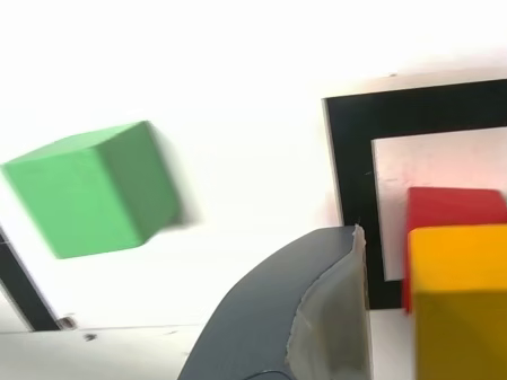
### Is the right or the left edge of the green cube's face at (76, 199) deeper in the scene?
left

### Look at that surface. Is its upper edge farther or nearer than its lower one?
nearer

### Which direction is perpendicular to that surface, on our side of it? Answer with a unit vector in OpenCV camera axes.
(-0.25, 0.35, -0.90)

